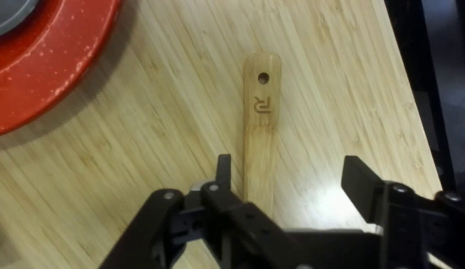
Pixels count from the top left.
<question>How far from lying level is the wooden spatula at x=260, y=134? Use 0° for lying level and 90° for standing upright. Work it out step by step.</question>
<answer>Ends: lower x=257, y=216; upper x=264, y=53
Axis, upper to lower (right, down, forward): x=-0.01, y=0.95, z=0.32
Up: x=0.09, y=0.22, z=-0.97
Result: 6 degrees</answer>
